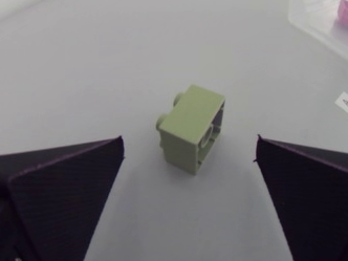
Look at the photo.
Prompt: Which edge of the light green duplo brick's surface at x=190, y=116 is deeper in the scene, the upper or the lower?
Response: upper

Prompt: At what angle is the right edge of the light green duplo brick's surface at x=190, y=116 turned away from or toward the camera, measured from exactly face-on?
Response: toward by 1 degree

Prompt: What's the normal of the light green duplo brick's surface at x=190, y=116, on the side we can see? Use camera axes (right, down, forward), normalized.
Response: x=-0.06, y=-0.53, z=-0.85

